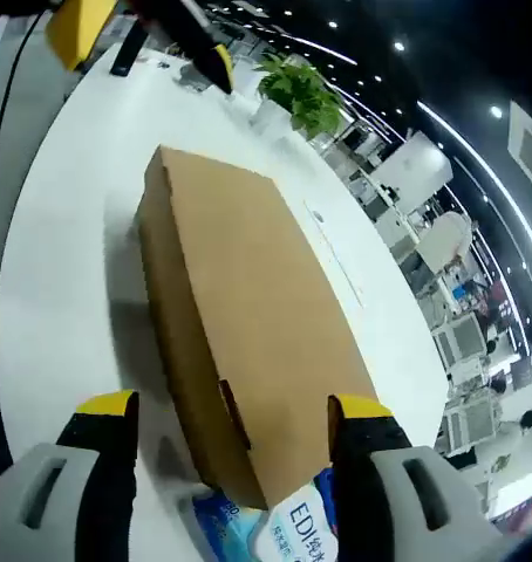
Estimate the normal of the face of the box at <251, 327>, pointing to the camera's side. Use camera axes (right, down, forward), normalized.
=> x=0.59, y=-0.51, z=-0.63
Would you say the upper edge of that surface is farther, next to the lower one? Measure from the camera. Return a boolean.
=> true
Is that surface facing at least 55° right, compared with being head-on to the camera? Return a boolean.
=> false
